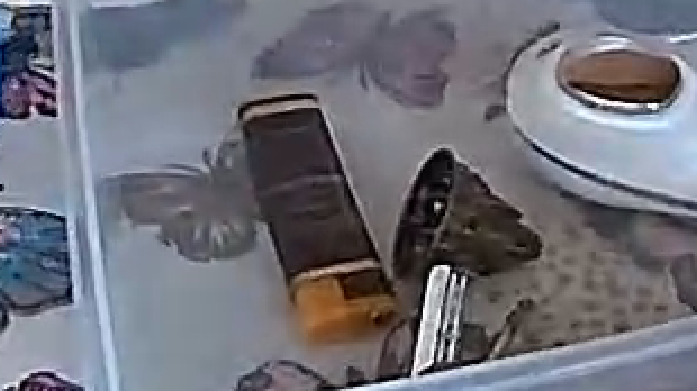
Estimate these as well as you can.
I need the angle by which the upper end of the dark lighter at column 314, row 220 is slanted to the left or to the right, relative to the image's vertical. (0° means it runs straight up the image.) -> Left by 20°.
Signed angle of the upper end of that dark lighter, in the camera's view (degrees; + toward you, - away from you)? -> -42
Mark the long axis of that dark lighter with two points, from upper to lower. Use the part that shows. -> column 271, row 96 and column 360, row 342
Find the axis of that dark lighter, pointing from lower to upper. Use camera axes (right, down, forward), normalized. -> [-0.25, -0.69, 0.67]
